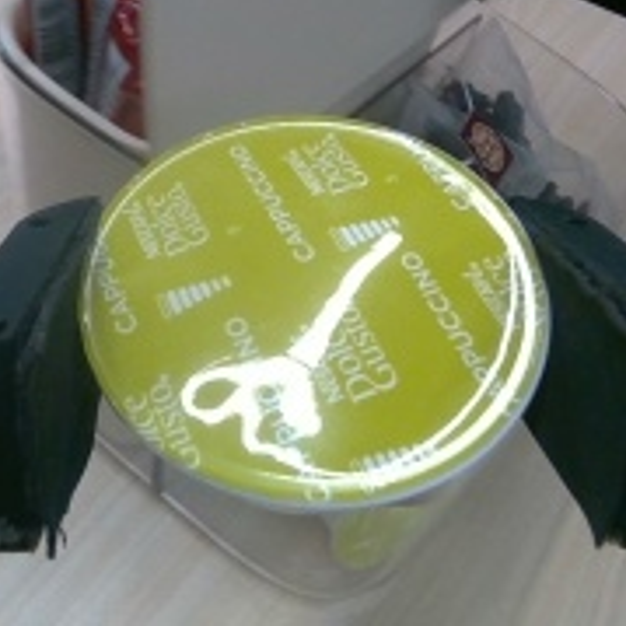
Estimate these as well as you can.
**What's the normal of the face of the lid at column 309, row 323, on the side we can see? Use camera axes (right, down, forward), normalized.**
(-0.03, -0.48, -0.87)

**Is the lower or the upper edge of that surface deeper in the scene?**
upper

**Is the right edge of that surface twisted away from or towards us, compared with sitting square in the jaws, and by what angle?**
7° towards

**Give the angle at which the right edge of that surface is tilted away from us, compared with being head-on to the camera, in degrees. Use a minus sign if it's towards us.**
-2

